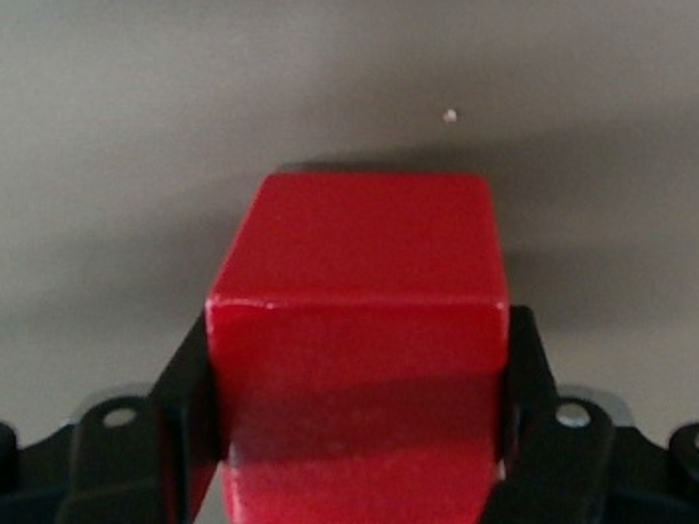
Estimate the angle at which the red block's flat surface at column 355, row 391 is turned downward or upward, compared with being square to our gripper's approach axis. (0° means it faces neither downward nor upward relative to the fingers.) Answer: Down by 10 degrees
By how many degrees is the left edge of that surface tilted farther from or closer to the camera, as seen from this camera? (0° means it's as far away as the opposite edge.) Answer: Farther by 5 degrees
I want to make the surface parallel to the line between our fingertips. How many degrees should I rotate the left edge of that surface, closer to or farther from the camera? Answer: 0 degrees
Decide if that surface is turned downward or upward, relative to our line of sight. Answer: Down
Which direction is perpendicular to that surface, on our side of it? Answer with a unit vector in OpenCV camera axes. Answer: [-0.08, 0.50, -0.86]
